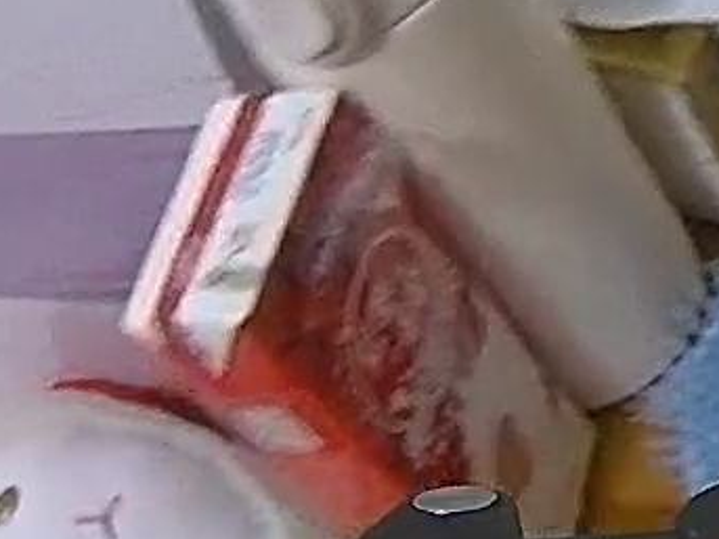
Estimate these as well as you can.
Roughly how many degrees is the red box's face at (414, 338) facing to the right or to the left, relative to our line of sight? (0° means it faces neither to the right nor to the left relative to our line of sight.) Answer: 54° right
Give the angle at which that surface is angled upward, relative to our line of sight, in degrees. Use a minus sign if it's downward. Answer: 0
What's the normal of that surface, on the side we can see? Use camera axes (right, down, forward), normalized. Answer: (0.78, -0.01, -0.62)
